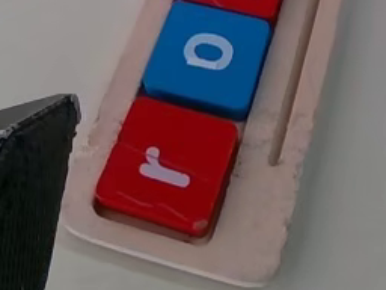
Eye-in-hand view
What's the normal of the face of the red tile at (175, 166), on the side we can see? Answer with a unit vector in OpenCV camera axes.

[-0.04, -0.37, -0.93]

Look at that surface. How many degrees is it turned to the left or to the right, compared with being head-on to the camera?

to the left by 4°

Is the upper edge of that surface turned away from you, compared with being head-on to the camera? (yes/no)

yes

